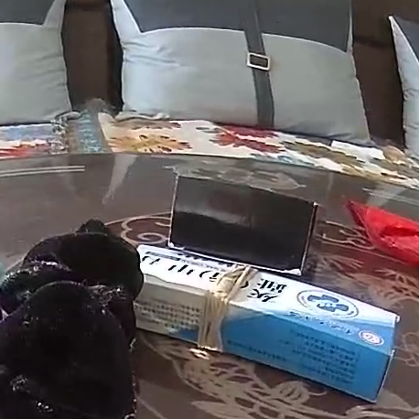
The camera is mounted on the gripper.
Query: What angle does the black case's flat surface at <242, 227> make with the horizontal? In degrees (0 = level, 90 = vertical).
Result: 80 degrees
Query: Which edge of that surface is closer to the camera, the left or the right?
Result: the right edge
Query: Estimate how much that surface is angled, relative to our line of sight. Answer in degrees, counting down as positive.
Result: 7
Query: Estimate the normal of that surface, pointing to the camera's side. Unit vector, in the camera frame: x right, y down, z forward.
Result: [-0.24, 0.10, -0.96]
